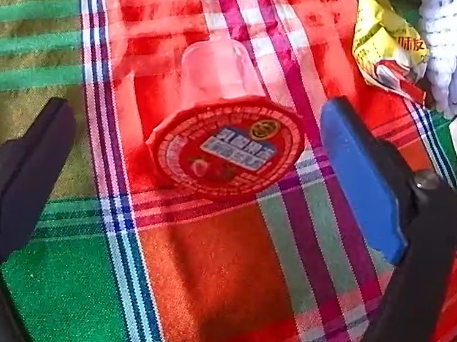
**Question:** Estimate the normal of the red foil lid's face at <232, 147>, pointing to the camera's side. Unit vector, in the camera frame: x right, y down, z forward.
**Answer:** (0.15, 0.79, -0.59)

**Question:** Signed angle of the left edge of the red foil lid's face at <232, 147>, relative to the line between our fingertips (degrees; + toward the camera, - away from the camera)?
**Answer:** 5

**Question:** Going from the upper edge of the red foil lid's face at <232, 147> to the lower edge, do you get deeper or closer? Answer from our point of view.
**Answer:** Deeper.

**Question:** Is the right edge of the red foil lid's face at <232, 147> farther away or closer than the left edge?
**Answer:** Farther away.

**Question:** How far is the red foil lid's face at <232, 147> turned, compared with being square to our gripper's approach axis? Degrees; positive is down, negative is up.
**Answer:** 11

